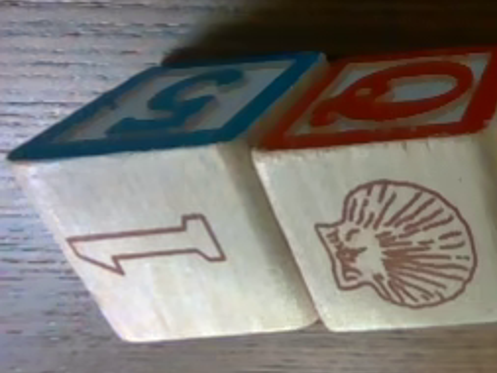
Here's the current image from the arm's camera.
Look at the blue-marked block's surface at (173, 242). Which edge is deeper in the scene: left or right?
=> the left edge
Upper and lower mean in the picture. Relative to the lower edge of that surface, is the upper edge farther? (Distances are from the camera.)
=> no
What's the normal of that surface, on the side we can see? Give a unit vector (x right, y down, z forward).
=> (-0.43, 0.54, -0.72)
